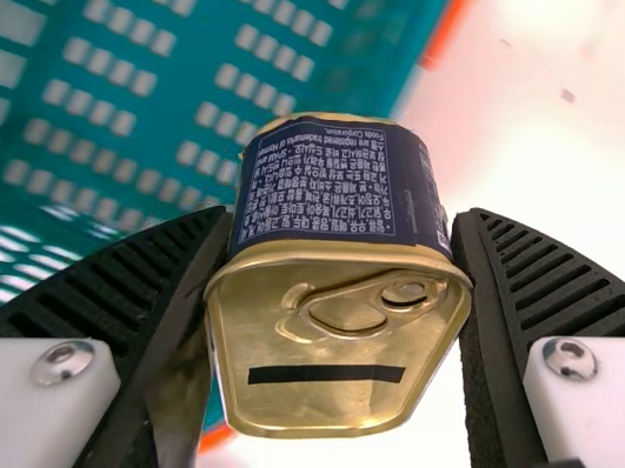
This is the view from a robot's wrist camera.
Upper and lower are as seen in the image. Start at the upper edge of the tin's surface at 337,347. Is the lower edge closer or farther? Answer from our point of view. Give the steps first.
Normal (right, down, forward): (-0.01, 0.68, -0.73)
Result: Farther

